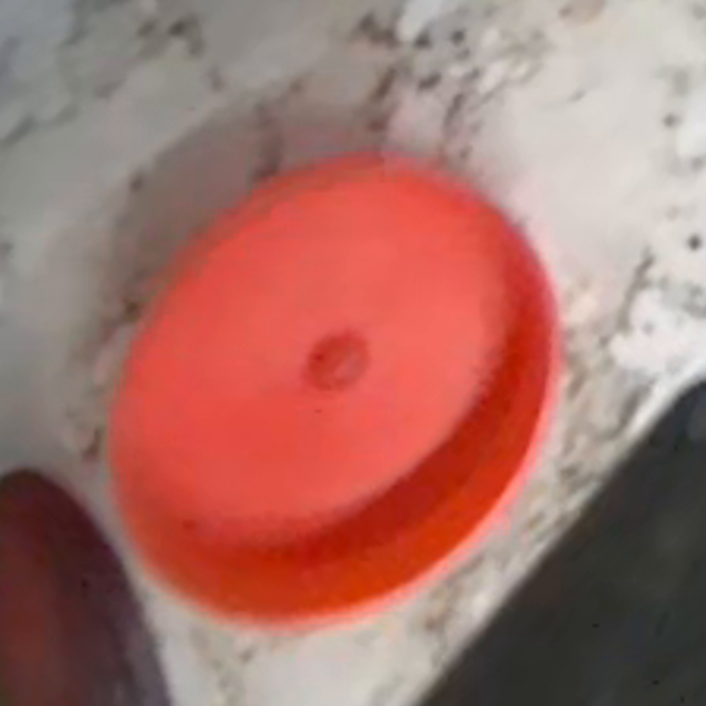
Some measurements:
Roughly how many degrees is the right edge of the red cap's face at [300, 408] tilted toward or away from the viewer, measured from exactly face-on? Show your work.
Normal (right, down, forward): (0.07, 0.24, -0.97)
Result: 3 degrees away.
